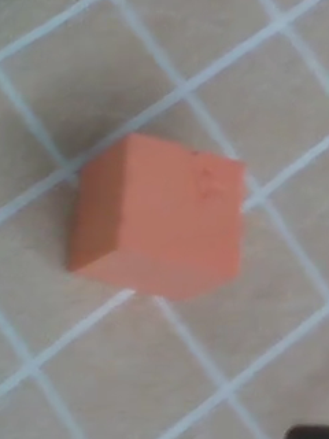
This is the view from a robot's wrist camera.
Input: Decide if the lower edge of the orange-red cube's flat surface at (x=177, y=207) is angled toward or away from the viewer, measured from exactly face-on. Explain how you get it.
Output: Normal (right, down, forward): x=0.46, y=-0.24, z=-0.85
Result: Toward the viewer
